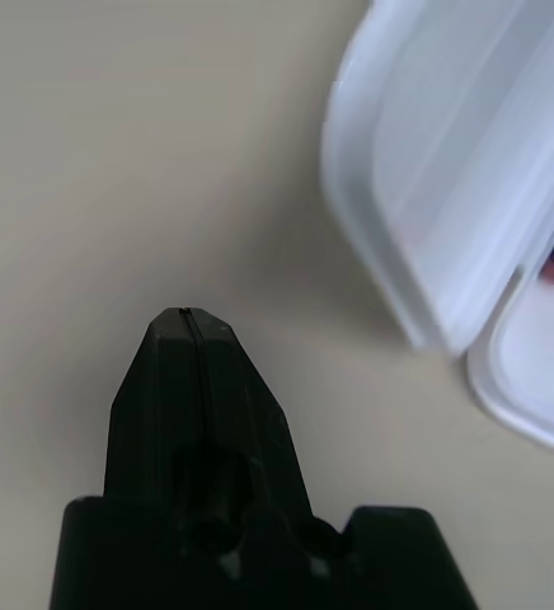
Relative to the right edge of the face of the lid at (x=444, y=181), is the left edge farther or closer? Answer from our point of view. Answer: closer
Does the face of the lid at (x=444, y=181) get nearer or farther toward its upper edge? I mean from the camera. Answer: nearer
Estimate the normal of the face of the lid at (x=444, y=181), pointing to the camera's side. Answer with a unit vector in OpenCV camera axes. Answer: x=0.78, y=0.23, z=-0.59
